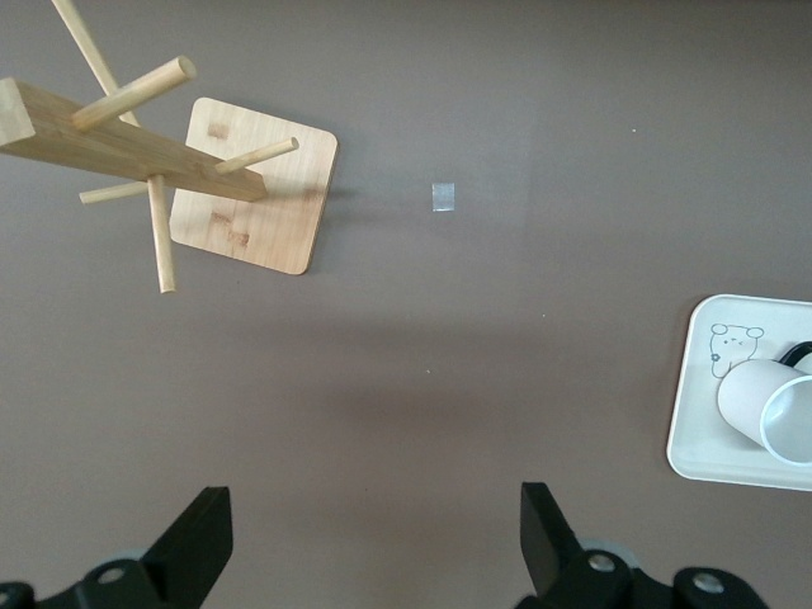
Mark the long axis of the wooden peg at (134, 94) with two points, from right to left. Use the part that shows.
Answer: (192, 63) and (74, 125)
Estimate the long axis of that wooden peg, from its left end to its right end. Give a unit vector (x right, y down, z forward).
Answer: x=0.88, y=-0.13, z=-0.47
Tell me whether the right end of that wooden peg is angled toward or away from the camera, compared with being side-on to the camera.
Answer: toward
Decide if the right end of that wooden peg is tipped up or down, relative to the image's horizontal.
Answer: up
